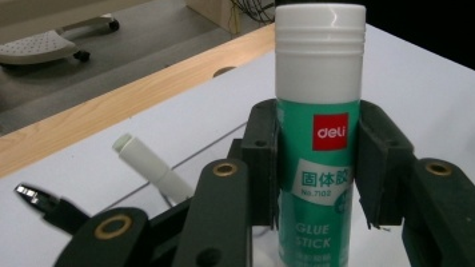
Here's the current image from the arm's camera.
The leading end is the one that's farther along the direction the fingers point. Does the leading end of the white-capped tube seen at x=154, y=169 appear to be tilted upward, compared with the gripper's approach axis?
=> no
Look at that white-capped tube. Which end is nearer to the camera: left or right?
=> the left end
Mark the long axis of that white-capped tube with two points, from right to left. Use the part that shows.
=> x=188, y=199 and x=118, y=138
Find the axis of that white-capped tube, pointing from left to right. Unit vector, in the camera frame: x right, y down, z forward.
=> [0.56, 0.68, 0.47]
